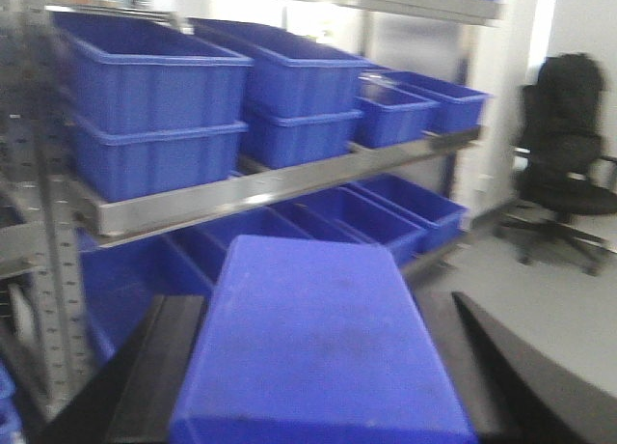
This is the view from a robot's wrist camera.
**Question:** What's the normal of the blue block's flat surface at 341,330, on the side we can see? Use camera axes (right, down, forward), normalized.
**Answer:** x=0.05, y=-0.91, z=-0.41

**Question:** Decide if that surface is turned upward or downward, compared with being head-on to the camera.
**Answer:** upward

